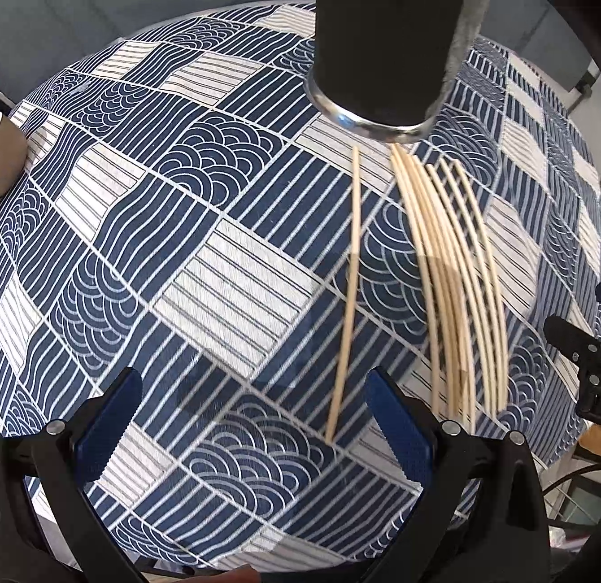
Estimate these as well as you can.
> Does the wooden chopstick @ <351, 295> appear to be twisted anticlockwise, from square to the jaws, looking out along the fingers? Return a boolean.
False
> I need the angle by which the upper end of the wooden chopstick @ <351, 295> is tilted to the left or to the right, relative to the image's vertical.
Right by 5°.
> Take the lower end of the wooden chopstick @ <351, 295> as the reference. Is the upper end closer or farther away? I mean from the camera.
Farther away.
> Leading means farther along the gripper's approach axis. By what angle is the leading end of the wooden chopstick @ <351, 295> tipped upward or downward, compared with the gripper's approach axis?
Up by 69°.
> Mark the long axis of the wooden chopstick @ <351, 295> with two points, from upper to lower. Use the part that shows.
<355, 145> and <327, 443>
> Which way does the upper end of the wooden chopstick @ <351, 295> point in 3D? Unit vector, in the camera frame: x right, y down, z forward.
(0.12, -0.98, 0.13)
